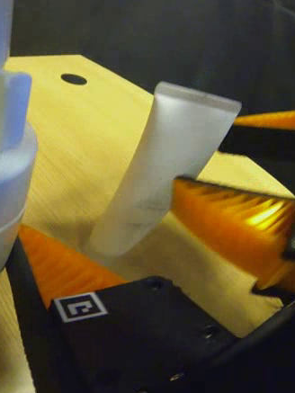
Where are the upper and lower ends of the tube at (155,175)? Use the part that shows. (197,84) and (94,258)
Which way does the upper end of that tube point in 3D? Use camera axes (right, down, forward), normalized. x=0.41, y=-0.68, z=-0.60
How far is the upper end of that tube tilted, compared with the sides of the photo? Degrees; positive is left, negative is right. -31
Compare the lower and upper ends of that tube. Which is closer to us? The upper end.
